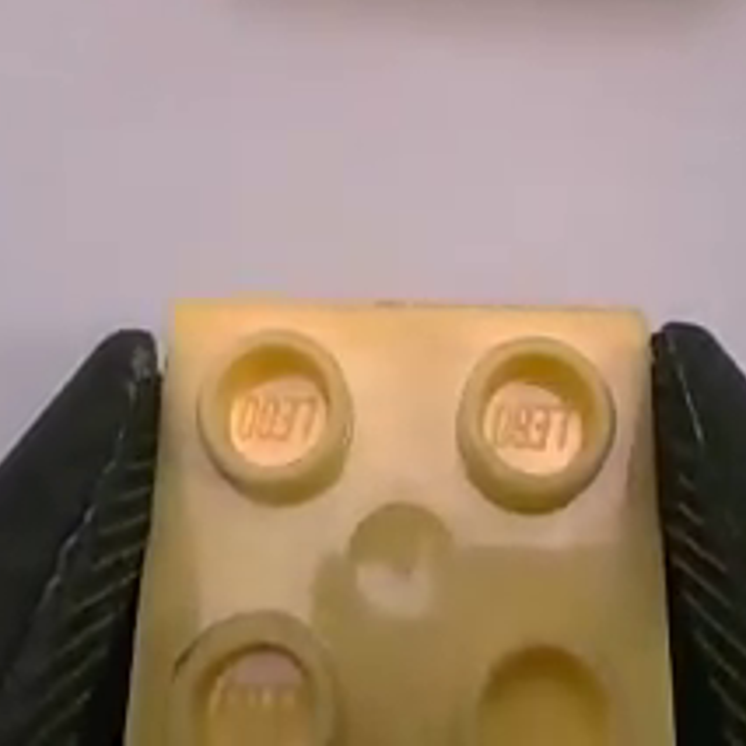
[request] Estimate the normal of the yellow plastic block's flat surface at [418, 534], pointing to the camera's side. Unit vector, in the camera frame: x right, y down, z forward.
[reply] (-0.03, -0.21, -0.98)
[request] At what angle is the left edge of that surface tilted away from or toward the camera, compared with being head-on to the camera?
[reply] 0 deg
